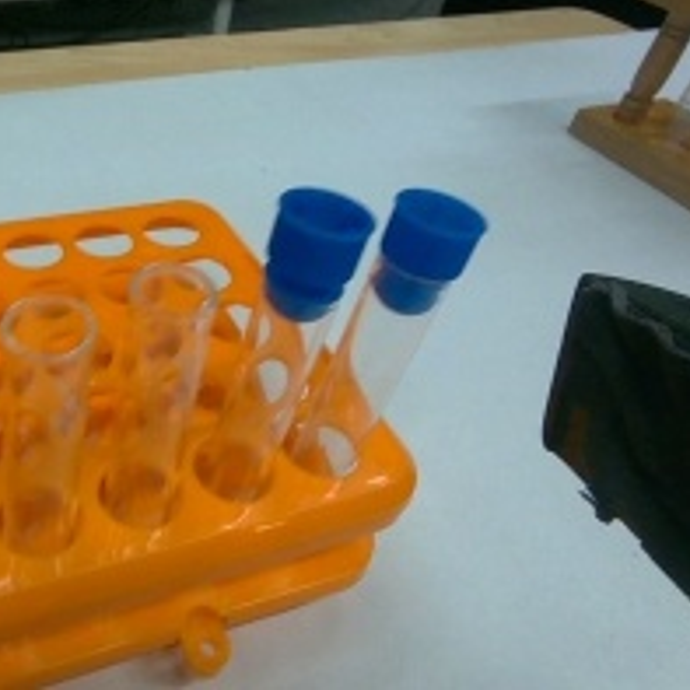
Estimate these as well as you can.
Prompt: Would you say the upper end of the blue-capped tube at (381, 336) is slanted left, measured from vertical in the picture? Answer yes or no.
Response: no

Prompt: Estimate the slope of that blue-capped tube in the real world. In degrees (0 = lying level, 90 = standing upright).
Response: 86 degrees

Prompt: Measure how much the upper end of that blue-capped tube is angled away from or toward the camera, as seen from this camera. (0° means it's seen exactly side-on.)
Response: toward the camera by 39 degrees

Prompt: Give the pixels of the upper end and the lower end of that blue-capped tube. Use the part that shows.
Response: (454, 197) and (309, 471)

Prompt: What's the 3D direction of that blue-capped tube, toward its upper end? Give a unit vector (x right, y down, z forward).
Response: x=0.34, y=-0.70, z=-0.63

